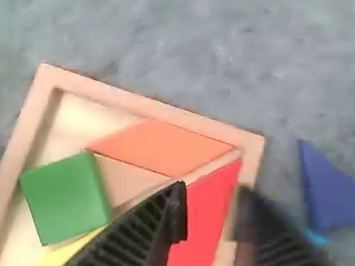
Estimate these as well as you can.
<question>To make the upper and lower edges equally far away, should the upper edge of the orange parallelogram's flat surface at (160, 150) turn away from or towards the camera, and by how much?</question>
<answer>Turn it towards the camera by 9 degrees.</answer>
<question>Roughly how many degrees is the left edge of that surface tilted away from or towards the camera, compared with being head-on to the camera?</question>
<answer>0 degrees.</answer>
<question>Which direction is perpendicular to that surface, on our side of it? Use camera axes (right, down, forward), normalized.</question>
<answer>x=0.04, y=-0.19, z=-0.98</answer>
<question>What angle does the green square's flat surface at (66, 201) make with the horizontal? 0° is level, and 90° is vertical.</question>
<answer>4 degrees.</answer>
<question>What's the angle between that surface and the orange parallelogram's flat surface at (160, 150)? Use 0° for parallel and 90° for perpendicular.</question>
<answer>4 degrees.</answer>
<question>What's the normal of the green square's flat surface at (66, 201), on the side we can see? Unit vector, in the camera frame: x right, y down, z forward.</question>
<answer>x=0.00, y=-0.15, z=-0.99</answer>
